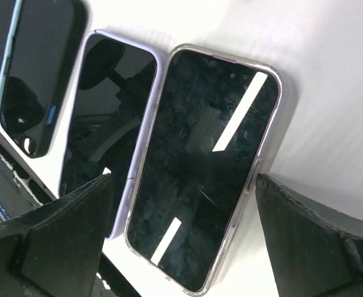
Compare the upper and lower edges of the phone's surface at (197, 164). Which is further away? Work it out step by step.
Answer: Normal (right, down, forward): x=-0.52, y=0.12, z=-0.84
Result: Lower.
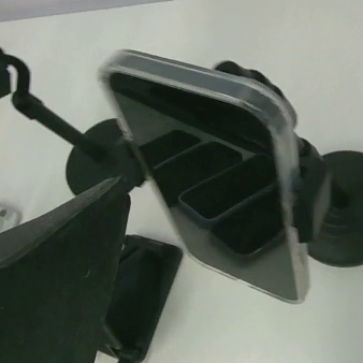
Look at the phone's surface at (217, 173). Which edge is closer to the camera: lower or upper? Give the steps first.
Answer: Normal (right, down, forward): x=-0.51, y=0.74, z=-0.44
Result: Upper.
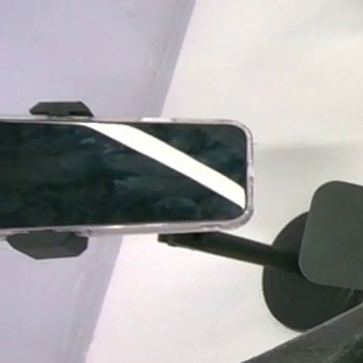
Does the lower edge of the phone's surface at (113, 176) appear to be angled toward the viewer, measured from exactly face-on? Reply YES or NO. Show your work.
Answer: Normal (right, down, forward): x=-0.16, y=-0.34, z=-0.93
Result: YES
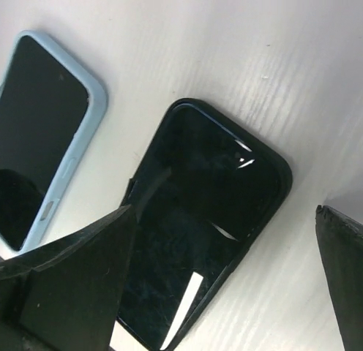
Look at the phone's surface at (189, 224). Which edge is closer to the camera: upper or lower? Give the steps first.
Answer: Normal (right, down, forward): x=-0.49, y=0.19, z=-0.85
Result: Upper.
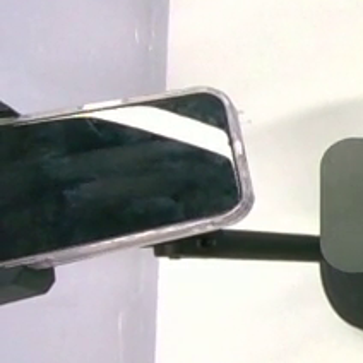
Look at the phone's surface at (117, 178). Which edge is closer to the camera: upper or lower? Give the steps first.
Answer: Normal (right, down, forward): x=-0.33, y=-0.30, z=-0.90
Result: Lower.
